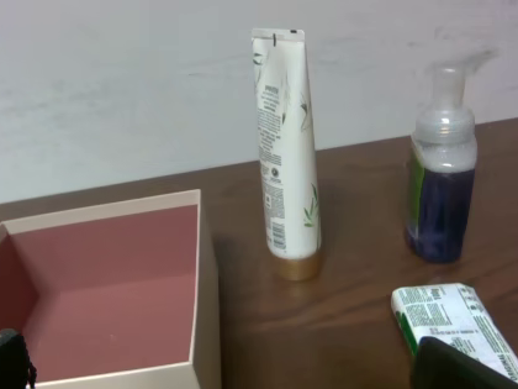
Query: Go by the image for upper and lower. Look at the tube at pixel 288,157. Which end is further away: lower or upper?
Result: the lower end
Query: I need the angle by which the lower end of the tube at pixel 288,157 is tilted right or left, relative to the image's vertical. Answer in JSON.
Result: {"direction": "right", "degrees": 5}
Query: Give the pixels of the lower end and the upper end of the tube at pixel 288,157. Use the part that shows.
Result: 299,279 and 275,25
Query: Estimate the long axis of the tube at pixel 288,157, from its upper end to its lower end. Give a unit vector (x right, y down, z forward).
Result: x=0.12, y=0.91, z=0.39
